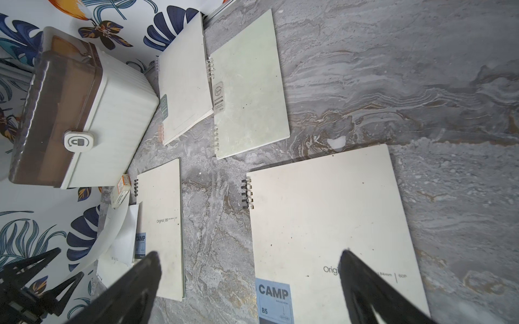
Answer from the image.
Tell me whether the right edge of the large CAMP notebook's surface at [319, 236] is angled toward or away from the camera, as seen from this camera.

Toward the camera

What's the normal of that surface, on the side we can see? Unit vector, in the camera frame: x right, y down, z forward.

[-0.54, -0.12, -0.83]

